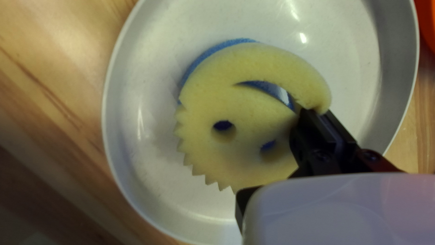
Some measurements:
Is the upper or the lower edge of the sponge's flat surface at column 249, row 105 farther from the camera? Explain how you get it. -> Normal (right, down, forward): x=0.02, y=0.47, z=-0.88
Result: lower
